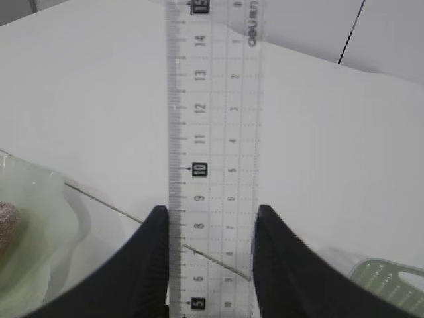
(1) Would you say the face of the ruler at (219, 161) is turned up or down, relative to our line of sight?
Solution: Down
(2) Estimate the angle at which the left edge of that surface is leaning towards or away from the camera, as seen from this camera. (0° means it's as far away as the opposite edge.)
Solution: Towards by 2°
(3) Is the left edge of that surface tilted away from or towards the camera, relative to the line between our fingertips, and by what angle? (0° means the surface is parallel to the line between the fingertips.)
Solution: Away by 1°
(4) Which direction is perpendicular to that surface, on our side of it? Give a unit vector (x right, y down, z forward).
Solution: x=0.01, y=0.22, z=-0.98
